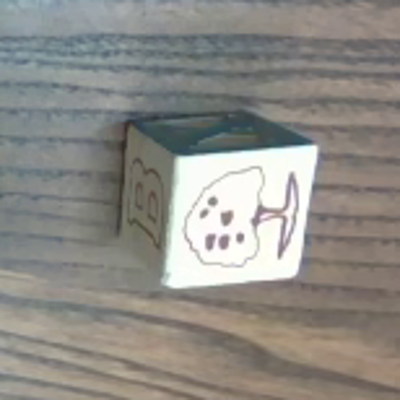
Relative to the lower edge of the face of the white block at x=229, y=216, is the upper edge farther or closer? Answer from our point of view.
closer
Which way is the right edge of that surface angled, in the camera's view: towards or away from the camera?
away from the camera
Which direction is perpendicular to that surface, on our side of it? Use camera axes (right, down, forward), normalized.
(0.41, 0.33, -0.85)
